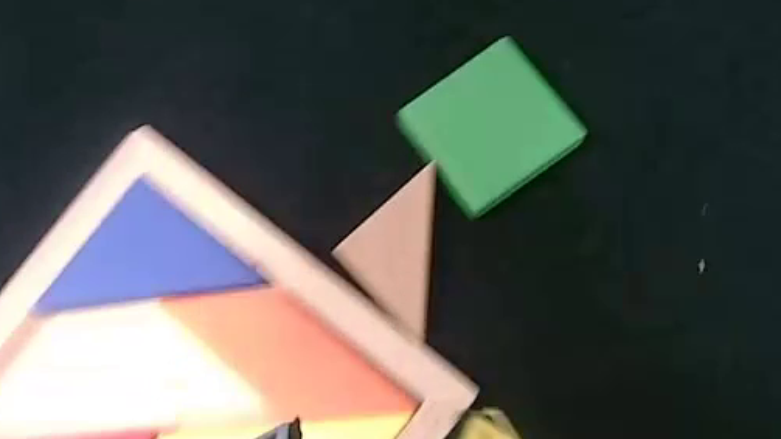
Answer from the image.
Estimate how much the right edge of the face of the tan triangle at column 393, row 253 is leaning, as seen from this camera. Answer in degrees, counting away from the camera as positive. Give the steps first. Normal (right, down, forward): [-0.04, -0.19, -0.98]
Result: -2
